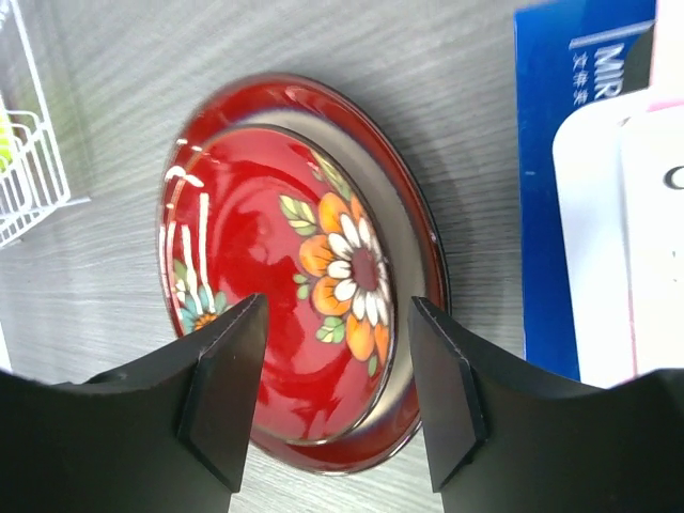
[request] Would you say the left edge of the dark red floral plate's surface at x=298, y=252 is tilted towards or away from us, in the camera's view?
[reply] Away
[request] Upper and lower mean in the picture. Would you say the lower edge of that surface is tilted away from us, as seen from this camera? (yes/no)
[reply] Yes
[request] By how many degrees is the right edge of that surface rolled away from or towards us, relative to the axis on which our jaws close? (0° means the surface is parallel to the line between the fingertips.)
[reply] 37 degrees towards
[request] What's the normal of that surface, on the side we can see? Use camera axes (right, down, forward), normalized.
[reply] (-0.61, 0.17, -0.77)
